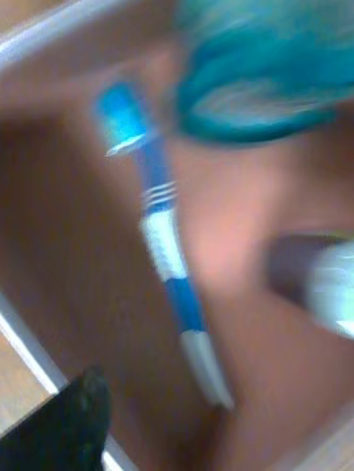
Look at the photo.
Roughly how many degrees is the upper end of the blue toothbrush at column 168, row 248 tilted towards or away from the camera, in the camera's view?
Towards by 5 degrees.
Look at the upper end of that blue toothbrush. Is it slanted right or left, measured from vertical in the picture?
Left.
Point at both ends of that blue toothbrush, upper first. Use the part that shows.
column 121, row 82 and column 215, row 414
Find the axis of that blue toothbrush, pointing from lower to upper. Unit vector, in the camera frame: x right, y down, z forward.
(-0.27, -0.96, -0.06)
